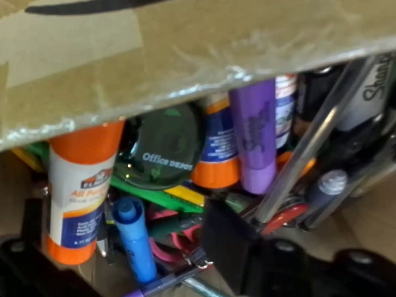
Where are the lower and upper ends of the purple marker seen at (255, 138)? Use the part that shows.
(262, 194) and (248, 83)

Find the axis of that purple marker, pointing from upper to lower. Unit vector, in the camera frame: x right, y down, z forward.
(0.17, 0.55, 0.82)

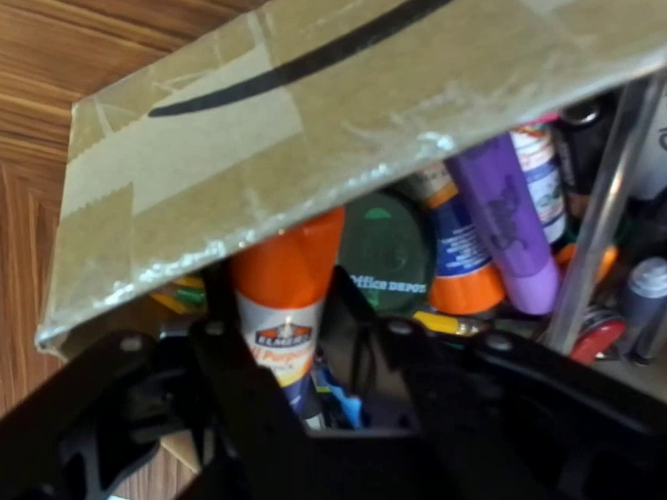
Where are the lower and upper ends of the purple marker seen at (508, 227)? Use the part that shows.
(545, 314) and (473, 145)

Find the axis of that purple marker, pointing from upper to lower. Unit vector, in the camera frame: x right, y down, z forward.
(0.40, 0.53, 0.74)

